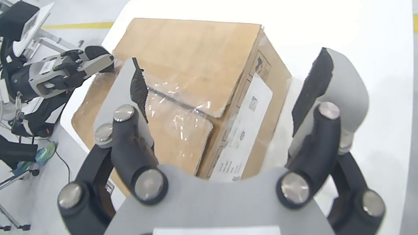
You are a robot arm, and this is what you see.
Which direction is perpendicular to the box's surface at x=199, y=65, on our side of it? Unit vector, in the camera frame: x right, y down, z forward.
(-0.55, -0.24, -0.80)
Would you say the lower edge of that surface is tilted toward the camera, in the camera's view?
yes
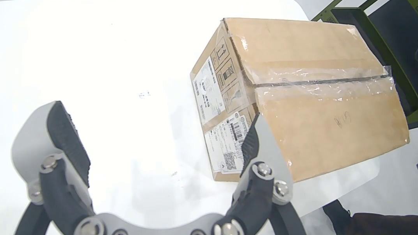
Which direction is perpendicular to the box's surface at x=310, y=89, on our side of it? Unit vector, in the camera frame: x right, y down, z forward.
(0.41, -0.30, -0.86)
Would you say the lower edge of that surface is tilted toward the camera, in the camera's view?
yes
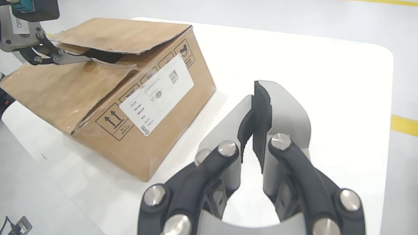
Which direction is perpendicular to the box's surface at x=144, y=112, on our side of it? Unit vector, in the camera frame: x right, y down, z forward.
(0.78, 0.27, -0.56)
